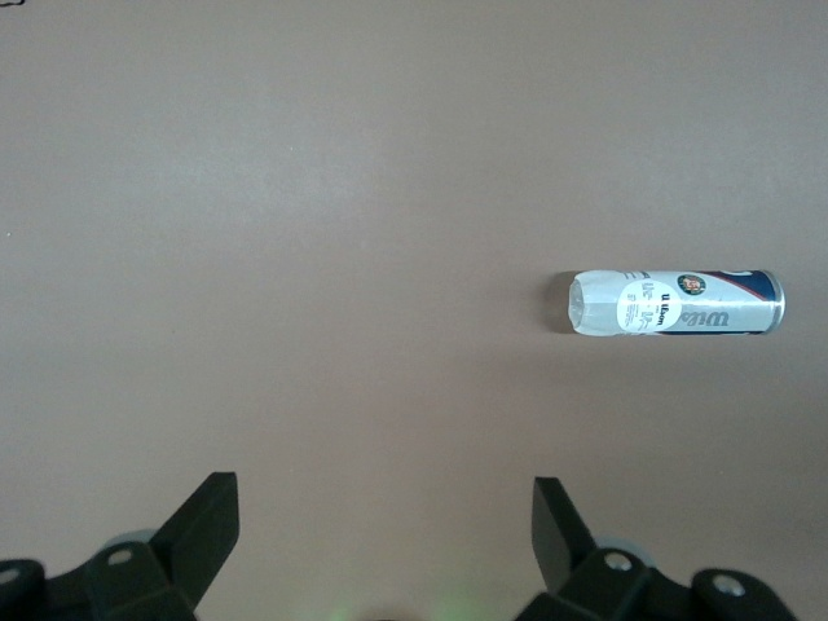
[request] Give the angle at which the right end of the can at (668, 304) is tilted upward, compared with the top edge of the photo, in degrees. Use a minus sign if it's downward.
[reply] 1
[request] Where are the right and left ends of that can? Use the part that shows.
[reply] (784, 302) and (569, 305)
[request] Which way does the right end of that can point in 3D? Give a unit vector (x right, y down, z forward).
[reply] (1.00, -0.02, -0.02)
